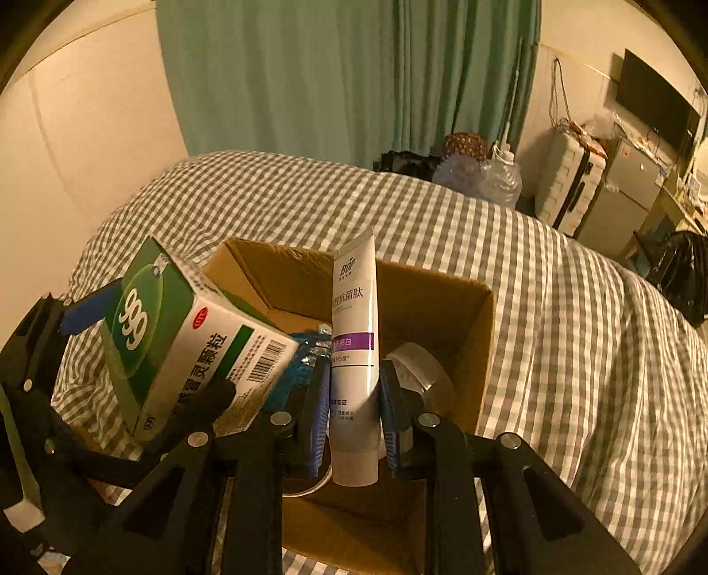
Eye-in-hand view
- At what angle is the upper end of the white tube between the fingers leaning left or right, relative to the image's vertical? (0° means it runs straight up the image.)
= 1 degree right.
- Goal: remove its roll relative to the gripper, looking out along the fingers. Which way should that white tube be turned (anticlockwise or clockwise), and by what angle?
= Turn it 1 degree anticlockwise.
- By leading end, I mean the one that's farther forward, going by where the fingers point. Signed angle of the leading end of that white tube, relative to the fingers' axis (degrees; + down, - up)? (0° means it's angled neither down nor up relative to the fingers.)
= -57
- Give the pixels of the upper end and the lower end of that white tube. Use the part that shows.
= <356, 228> and <351, 487>
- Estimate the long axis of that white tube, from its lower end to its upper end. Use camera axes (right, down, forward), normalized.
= (0.02, -0.94, 0.34)
